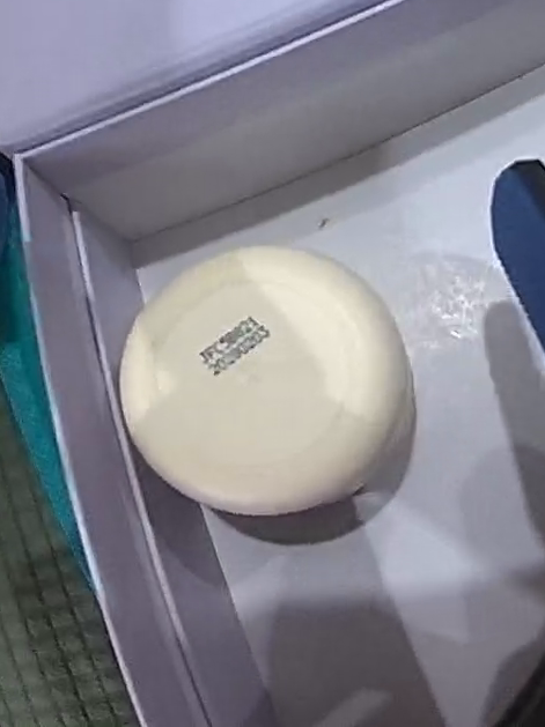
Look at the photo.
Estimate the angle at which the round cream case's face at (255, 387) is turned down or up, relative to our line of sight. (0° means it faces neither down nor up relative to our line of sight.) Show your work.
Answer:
Normal (right, down, forward): [-0.18, -0.14, -0.97]
Result: up by 6°
